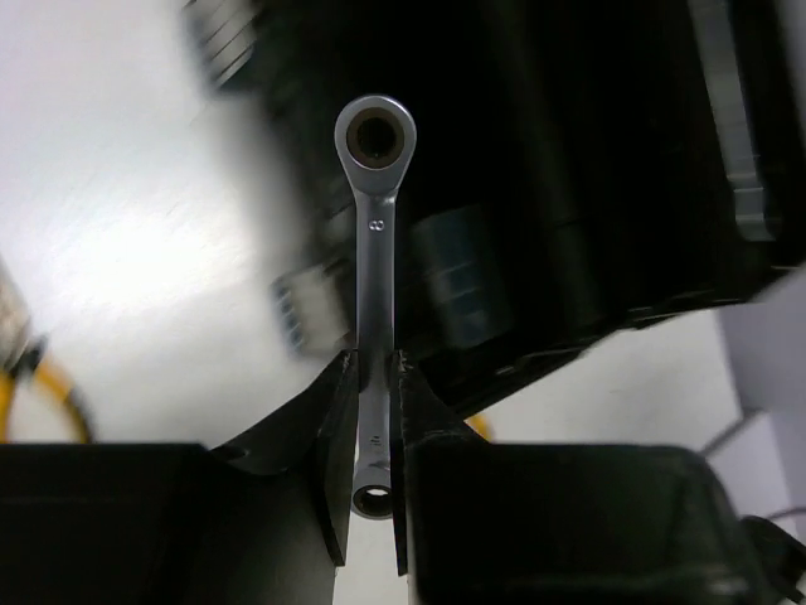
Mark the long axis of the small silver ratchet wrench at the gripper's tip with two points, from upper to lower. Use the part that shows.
<376, 96> and <373, 518>
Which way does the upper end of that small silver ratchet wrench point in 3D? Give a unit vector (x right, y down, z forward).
x=0.03, y=-0.89, z=-0.45
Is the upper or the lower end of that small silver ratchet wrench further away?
the lower end
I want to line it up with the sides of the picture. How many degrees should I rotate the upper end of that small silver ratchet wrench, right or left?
0 degrees
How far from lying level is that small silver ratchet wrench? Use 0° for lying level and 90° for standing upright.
27 degrees
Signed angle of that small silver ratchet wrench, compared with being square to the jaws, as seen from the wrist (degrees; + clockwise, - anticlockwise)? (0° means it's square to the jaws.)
2
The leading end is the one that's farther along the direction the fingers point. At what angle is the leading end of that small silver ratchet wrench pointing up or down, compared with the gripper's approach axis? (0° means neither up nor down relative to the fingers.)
67 degrees up
